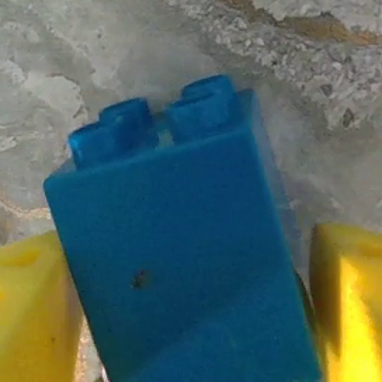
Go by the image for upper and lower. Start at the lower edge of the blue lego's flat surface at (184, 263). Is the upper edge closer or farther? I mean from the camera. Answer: Closer
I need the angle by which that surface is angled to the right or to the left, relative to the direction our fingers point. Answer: Left by 5°
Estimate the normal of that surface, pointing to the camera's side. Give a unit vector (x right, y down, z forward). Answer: [-0.09, 0.39, -0.92]
